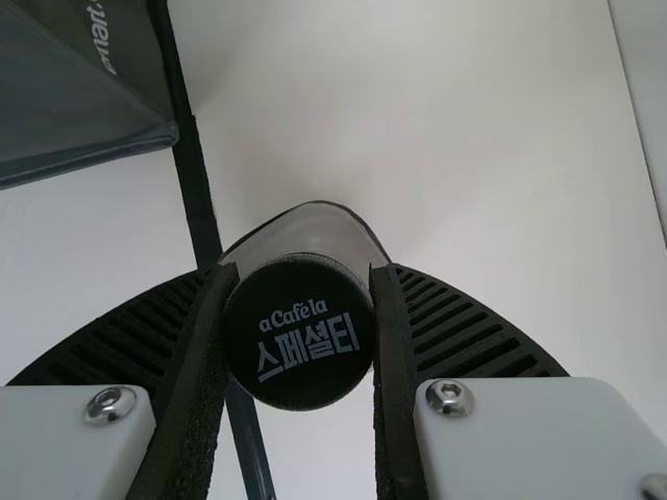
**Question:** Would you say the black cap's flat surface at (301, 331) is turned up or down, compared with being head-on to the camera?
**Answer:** down

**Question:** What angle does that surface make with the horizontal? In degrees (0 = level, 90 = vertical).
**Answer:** 12°

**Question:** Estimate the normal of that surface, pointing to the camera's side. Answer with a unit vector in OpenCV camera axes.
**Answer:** (-0.06, 0.16, -0.98)

